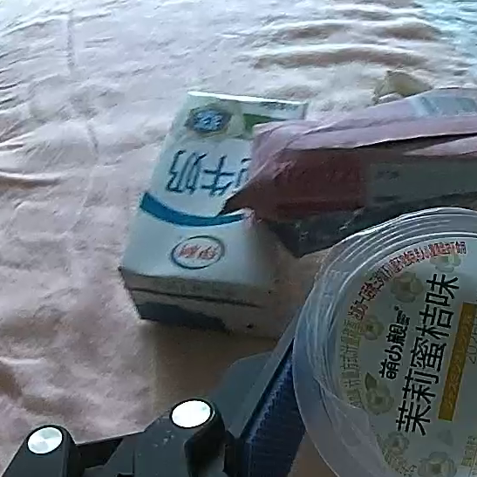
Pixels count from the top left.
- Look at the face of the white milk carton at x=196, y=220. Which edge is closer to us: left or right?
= right
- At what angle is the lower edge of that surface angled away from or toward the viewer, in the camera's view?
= toward by 38 degrees
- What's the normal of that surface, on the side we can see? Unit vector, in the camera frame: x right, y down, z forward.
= [-0.11, -0.59, -0.80]
